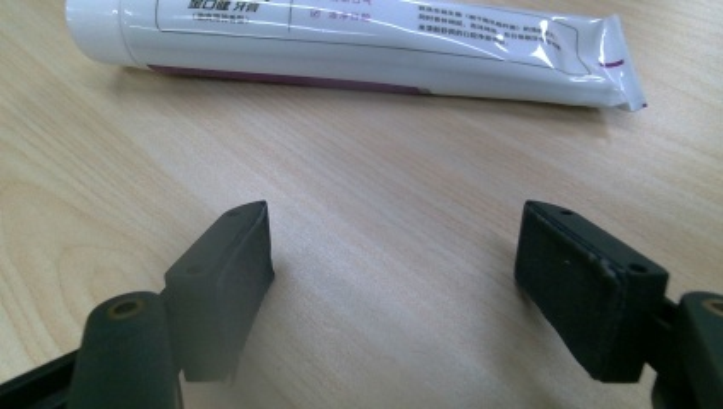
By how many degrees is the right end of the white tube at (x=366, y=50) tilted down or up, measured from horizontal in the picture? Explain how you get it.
Ends: right (x=659, y=65); left (x=70, y=37)
Result: Down by 3°.
